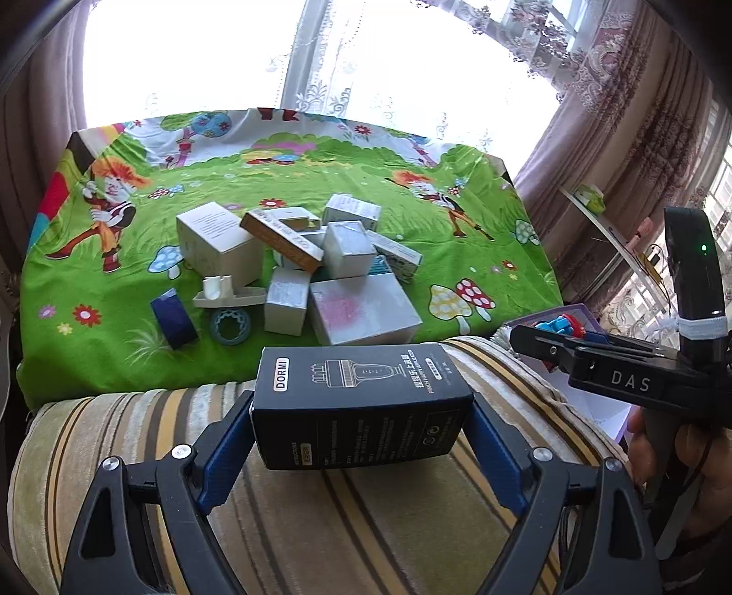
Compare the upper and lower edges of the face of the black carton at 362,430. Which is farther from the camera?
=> The lower edge
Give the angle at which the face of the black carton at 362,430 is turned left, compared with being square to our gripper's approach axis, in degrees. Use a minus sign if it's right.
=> -10
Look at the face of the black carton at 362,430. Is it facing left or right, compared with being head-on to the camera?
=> Right
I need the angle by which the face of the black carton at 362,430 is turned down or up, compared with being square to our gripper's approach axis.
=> Down by 10°
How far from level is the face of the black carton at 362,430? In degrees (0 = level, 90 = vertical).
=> 63°
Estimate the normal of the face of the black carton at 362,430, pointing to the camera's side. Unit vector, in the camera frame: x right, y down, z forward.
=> (0.19, 0.36, -0.91)
